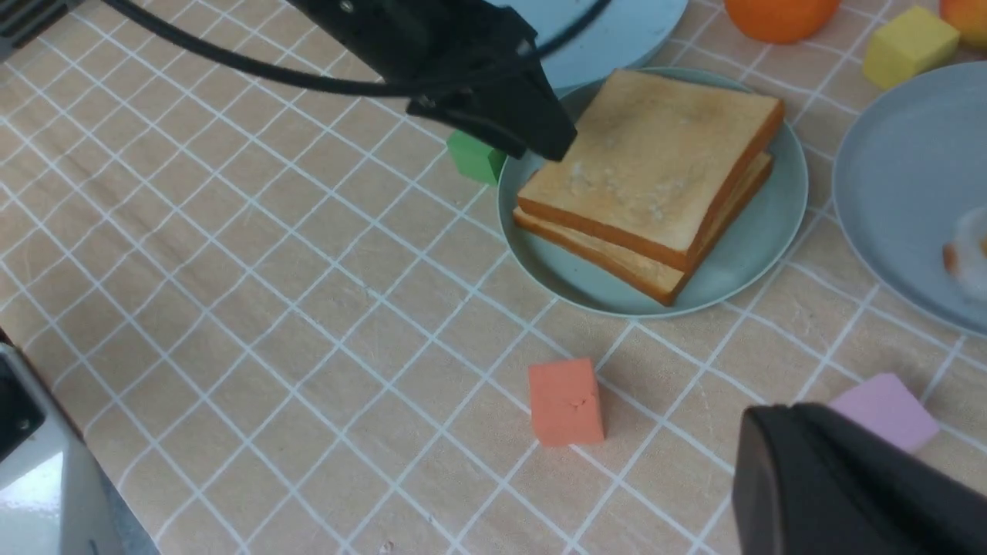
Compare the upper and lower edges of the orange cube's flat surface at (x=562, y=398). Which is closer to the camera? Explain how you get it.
Normal (right, down, forward): x=-0.24, y=-0.45, z=-0.86
Result: Lower.
